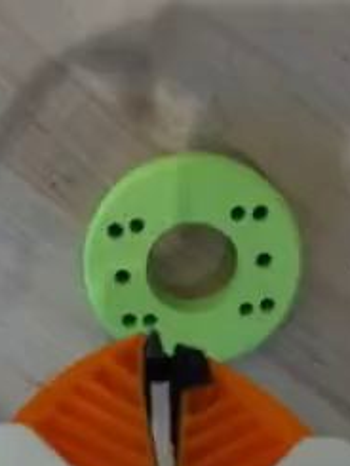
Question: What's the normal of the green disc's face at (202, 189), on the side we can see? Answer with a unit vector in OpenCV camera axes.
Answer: x=0.01, y=0.23, z=-0.97

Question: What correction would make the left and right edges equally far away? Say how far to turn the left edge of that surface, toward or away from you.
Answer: Turn it away from me by 3°

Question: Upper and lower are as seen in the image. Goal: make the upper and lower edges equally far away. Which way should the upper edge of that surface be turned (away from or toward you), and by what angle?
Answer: Turn it away from me by 10°

